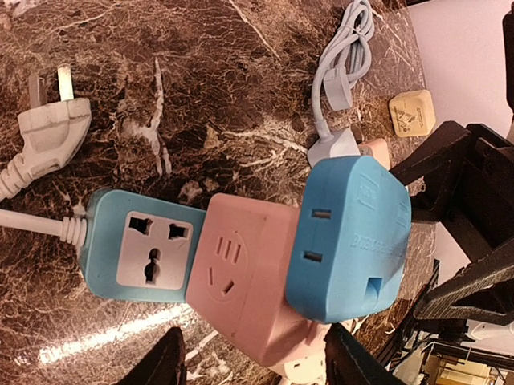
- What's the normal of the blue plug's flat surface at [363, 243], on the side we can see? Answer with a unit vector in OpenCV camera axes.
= (0.64, 0.03, -0.77)
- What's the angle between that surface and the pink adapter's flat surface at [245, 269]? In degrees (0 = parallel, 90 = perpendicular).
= 88°.
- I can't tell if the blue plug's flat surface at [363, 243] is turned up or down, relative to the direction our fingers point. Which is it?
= Up.
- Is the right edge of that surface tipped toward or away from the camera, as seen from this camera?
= Away.
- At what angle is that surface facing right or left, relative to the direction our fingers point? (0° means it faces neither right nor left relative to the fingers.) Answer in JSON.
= {"direction": "right", "degrees": 41}
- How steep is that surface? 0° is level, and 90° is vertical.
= 1°.
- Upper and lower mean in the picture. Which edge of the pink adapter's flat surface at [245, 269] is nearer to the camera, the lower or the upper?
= Lower.
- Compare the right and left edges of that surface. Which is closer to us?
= Right.
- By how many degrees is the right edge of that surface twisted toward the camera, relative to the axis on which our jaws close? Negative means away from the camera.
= 46
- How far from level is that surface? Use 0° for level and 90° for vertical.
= 89°.
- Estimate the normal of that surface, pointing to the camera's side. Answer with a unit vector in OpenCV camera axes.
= (-0.72, -0.27, -0.64)
